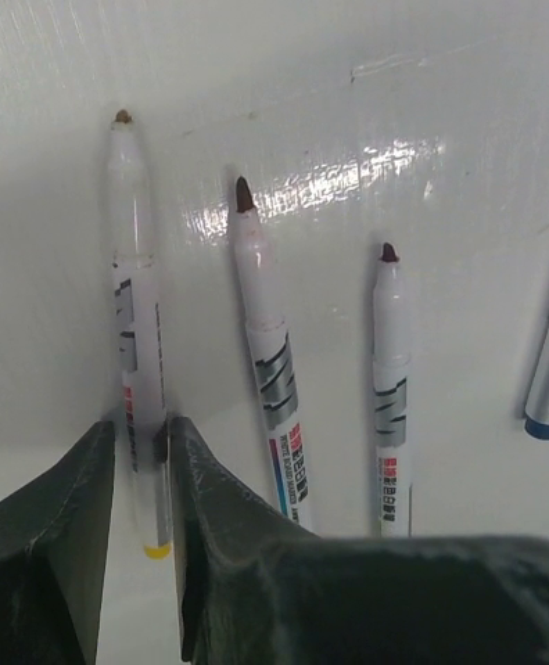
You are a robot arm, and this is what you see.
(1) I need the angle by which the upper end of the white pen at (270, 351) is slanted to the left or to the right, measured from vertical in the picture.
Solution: left by 10 degrees
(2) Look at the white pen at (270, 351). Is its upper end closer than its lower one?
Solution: yes
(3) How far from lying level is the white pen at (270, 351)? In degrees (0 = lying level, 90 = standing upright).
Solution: 4 degrees
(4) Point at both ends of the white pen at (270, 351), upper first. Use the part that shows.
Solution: (238, 178) and (301, 531)
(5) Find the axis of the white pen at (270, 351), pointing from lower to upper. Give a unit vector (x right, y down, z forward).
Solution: x=-0.14, y=-0.84, z=-0.52
